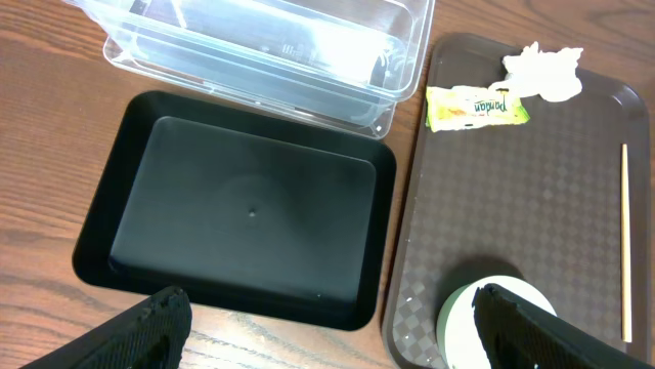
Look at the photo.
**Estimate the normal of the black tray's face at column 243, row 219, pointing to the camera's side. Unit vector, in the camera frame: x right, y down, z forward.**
[0.13, -0.22, -0.97]

